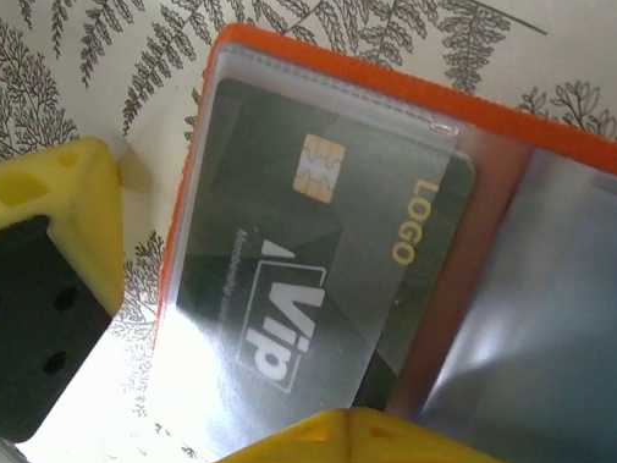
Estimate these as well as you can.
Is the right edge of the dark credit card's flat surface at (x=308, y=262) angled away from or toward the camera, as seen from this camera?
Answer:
toward
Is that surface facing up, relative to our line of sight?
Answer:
no
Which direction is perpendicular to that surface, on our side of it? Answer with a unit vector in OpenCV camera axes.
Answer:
x=-0.48, y=0.12, z=-0.87
